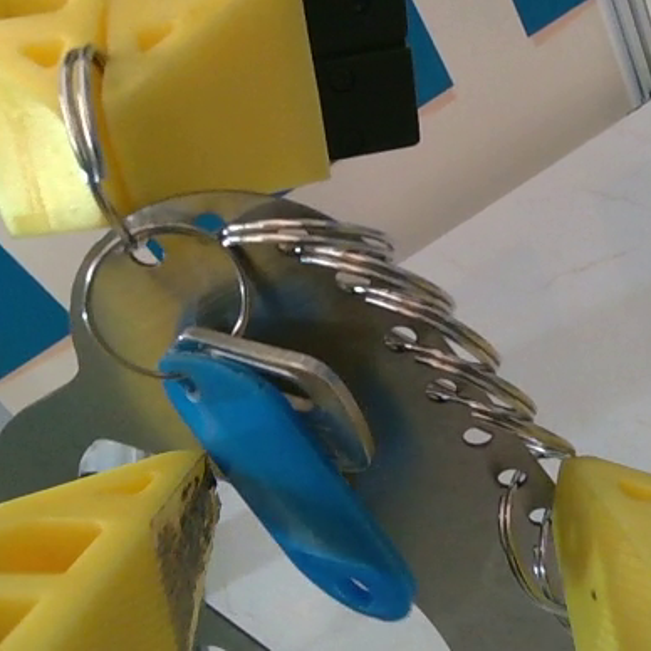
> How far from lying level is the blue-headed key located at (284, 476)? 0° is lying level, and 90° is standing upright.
81 deg.
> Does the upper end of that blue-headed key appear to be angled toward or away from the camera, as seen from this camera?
Toward.
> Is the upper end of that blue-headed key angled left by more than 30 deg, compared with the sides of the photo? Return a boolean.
True
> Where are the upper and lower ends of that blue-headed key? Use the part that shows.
(176, 344) and (402, 618)
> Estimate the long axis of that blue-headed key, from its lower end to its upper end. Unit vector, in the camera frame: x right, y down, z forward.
[-0.53, -0.75, -0.40]
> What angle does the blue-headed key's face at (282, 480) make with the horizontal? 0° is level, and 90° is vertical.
82 deg.
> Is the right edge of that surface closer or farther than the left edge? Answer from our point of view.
Closer.
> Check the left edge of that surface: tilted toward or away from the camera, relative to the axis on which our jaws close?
Away.
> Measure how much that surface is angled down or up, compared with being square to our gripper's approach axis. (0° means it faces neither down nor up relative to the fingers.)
Down by 7 deg.
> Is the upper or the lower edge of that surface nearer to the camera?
Upper.
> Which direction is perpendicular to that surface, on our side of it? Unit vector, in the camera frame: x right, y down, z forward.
[-0.37, 0.62, -0.69]
